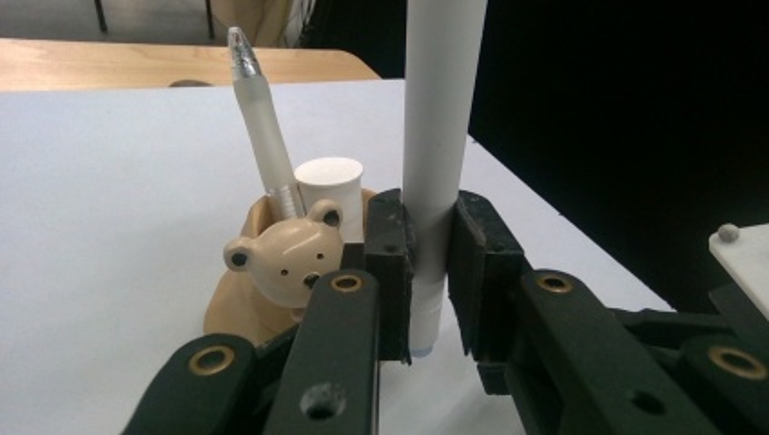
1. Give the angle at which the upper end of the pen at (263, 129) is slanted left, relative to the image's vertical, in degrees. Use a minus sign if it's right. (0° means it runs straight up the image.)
17
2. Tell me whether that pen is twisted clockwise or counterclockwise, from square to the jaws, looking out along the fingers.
Counterclockwise.
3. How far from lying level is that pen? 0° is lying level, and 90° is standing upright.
47 deg.
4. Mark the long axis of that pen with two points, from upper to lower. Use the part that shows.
(233, 27) and (291, 219)
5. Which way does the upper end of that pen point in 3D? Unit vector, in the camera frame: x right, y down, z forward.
x=-0.21, y=-0.93, z=-0.29
